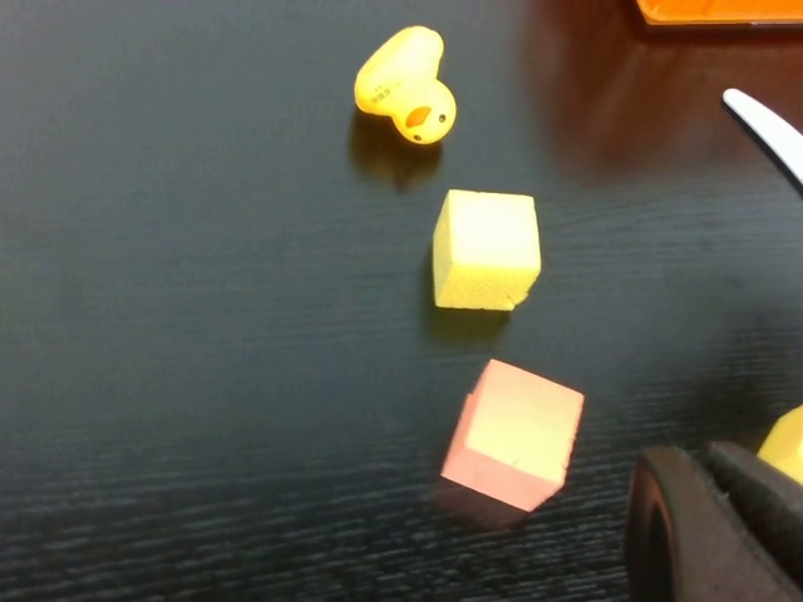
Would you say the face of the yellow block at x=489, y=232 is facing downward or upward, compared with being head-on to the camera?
up
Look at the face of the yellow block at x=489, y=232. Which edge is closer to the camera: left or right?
left
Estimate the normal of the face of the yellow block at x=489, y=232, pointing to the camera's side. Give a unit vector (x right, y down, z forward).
x=0.14, y=-0.50, z=-0.85
